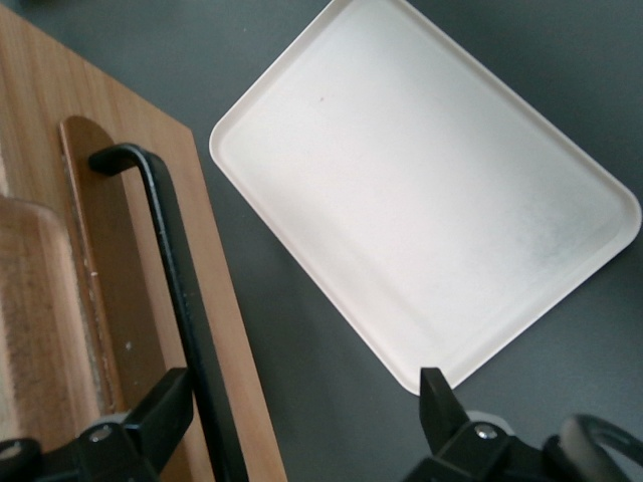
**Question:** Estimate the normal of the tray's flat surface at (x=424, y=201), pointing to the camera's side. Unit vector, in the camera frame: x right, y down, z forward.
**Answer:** (-0.28, -0.07, -0.96)

